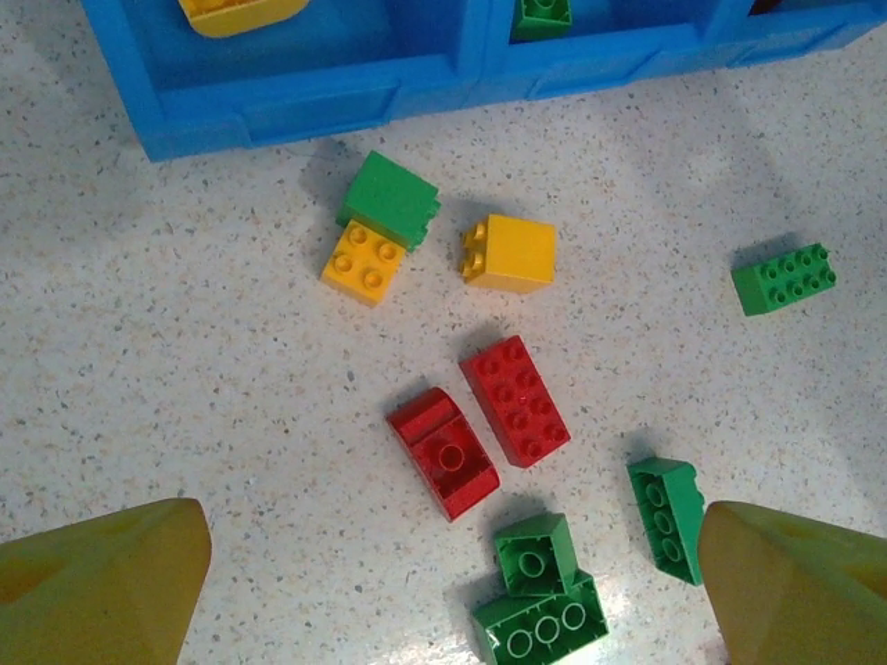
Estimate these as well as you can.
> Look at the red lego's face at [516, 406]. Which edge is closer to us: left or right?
the left edge
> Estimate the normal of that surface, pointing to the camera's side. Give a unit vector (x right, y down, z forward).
[0.23, -0.12, -0.97]
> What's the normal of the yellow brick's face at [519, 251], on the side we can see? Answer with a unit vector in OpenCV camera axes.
[0.28, -0.10, -0.95]
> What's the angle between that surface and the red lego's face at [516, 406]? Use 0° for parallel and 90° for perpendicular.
3 degrees
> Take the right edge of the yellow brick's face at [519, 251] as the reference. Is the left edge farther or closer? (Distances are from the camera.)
closer
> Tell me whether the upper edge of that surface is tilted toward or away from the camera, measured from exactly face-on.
away from the camera
